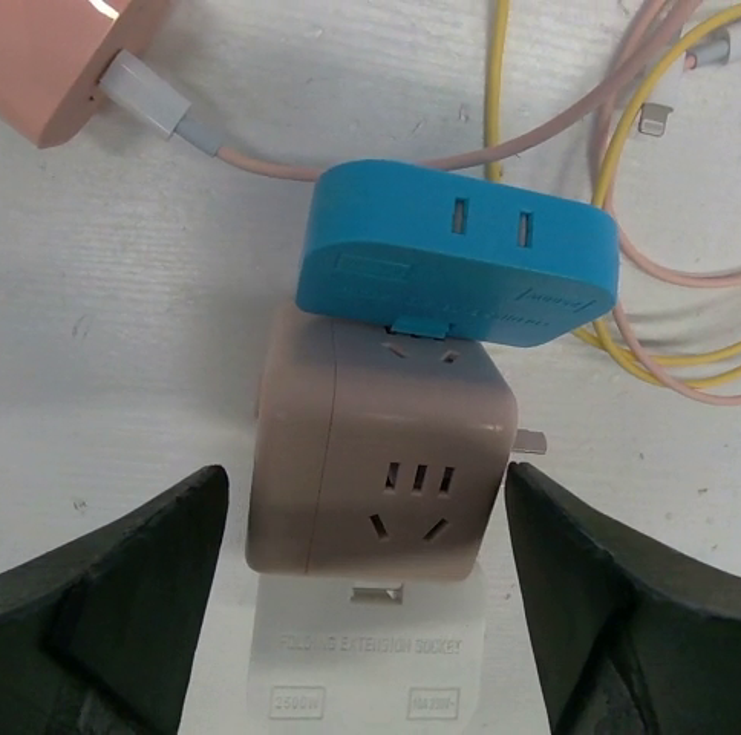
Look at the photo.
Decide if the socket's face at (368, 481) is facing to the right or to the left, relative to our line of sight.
to the right
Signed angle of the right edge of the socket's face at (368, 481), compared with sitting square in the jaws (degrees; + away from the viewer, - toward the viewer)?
11
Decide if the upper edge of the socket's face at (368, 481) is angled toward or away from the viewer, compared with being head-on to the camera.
toward the viewer
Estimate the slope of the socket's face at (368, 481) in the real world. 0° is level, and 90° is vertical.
4°
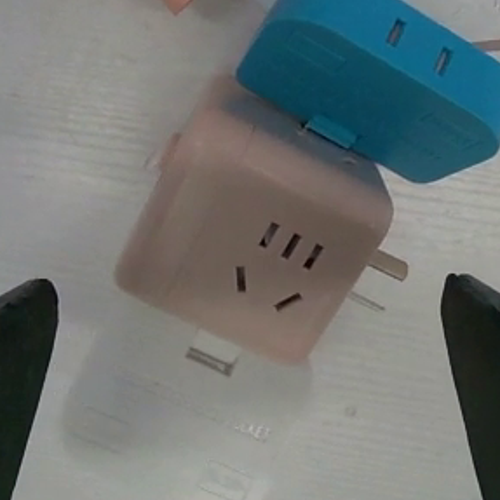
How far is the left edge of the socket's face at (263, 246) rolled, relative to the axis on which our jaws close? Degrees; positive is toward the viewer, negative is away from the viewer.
-1
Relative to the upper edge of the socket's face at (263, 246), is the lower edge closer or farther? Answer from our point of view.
farther
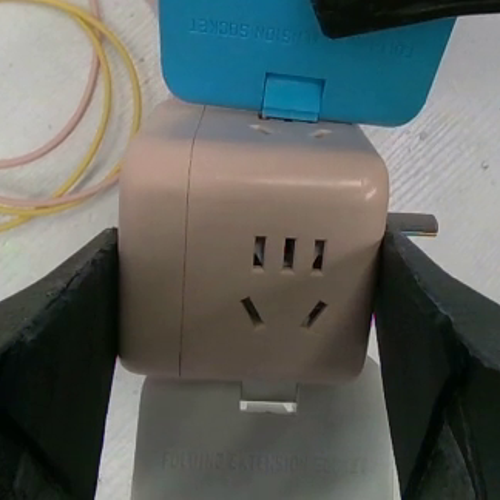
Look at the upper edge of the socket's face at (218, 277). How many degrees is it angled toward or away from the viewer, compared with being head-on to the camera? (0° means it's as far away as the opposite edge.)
28° toward the viewer
